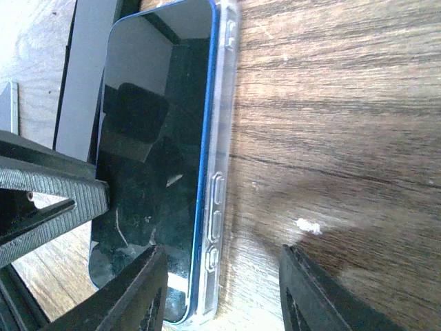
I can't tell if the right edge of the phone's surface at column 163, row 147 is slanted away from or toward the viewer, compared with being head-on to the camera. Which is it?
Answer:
toward
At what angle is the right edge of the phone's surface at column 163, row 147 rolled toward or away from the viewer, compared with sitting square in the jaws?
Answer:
toward by 32 degrees
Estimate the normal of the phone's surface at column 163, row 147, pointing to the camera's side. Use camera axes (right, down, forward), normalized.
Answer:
x=-0.53, y=-0.03, z=-0.85
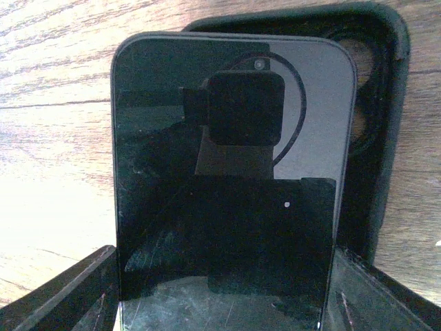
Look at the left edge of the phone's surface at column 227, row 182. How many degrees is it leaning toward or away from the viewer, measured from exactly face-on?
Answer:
away by 2 degrees
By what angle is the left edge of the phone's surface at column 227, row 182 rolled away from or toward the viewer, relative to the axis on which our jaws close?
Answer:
away by 3 degrees
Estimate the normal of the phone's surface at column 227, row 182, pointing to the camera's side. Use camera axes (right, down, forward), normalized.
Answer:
x=-0.06, y=0.16, z=-0.99
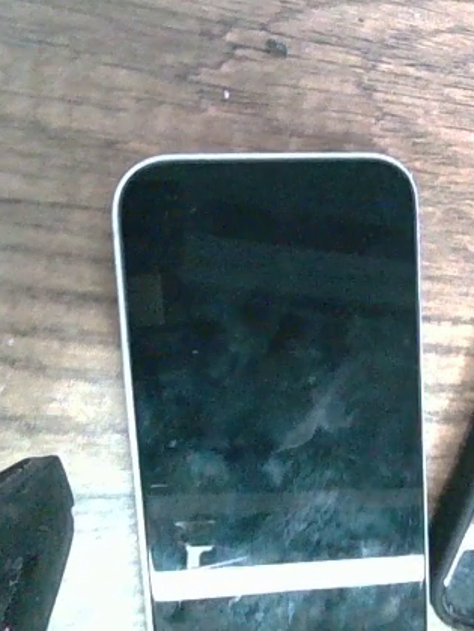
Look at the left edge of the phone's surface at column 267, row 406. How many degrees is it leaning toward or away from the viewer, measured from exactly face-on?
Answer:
toward by 13 degrees
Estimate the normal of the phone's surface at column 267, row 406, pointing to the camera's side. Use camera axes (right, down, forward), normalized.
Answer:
x=0.17, y=0.15, z=-0.97
